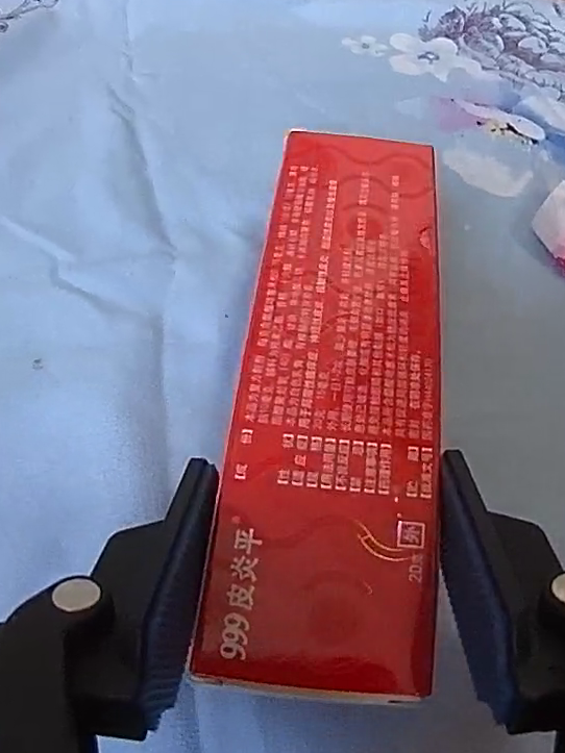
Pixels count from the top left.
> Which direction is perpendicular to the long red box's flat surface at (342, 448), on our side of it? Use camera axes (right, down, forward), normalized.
x=0.00, y=-0.50, z=-0.87
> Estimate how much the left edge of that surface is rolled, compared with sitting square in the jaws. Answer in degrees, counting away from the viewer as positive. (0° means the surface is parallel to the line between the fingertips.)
-3
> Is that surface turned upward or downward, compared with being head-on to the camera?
upward
